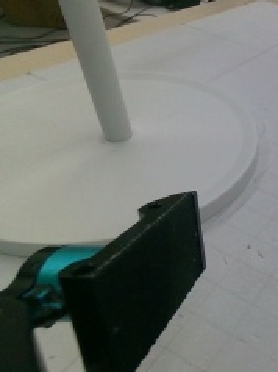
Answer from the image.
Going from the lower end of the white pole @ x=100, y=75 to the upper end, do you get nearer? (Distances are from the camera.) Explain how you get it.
Ends: upper x=78, y=0; lower x=119, y=140
Axis, lower to upper (right, down, forward): [-0.19, -0.76, -0.62]
Result: yep

